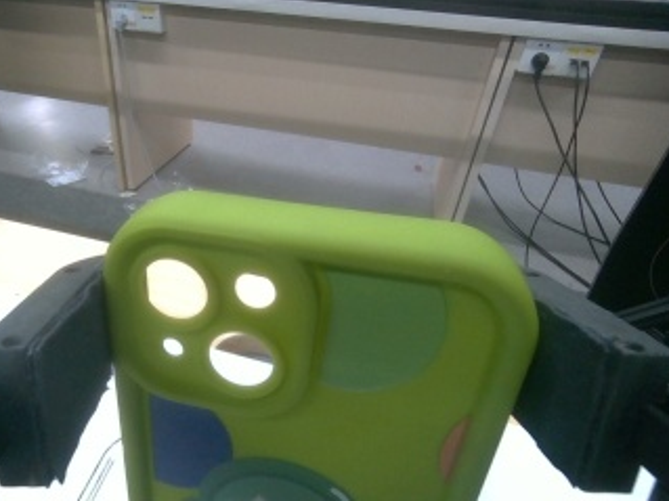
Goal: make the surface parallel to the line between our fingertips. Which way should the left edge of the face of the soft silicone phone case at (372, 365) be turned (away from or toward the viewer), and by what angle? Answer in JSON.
{"turn": "toward", "degrees": 11}
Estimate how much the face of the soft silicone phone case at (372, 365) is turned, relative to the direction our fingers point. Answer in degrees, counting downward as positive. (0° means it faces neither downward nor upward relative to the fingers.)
0
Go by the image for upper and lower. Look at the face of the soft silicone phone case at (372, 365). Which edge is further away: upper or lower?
The lower edge.
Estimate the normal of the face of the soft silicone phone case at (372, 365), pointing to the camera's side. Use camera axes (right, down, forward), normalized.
[-0.01, 0.30, -0.95]
